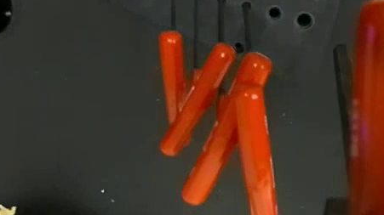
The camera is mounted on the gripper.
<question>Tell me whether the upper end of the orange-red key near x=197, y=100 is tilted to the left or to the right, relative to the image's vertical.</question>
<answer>To the right</answer>
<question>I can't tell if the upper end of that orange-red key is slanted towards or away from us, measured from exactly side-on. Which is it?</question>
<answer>Towards us</answer>
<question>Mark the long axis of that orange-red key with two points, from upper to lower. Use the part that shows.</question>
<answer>x=227, y=44 and x=167, y=155</answer>
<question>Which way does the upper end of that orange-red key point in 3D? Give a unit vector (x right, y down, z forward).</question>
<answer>[0.43, -0.79, -0.44]</answer>
